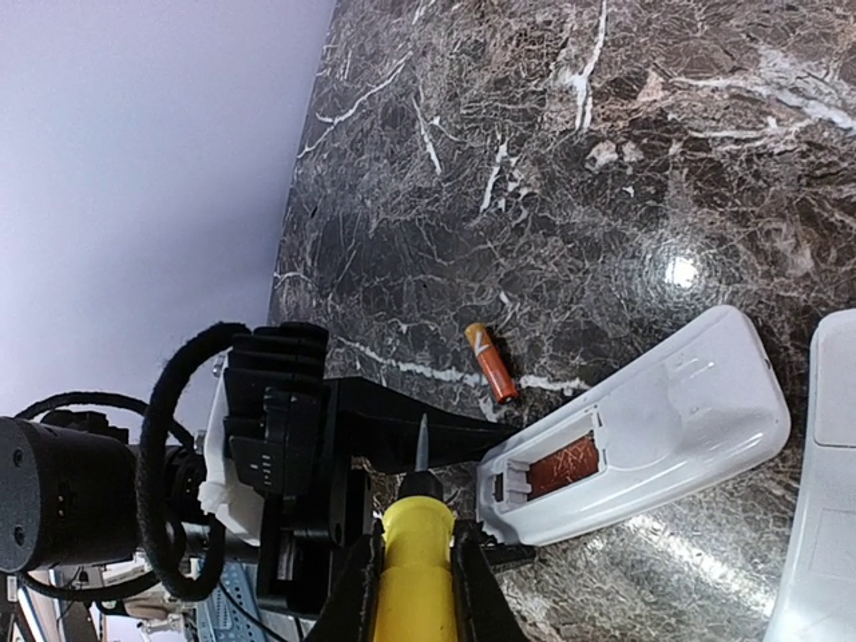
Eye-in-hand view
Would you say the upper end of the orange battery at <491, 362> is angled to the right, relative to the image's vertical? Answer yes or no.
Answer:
no
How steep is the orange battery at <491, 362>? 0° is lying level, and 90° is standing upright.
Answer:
1°
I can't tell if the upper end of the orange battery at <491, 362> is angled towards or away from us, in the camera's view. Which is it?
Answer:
away
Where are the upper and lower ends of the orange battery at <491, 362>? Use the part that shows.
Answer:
<471, 324> and <509, 400>
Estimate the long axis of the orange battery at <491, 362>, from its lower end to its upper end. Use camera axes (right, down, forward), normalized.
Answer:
x=-0.33, y=-0.75, z=0.57
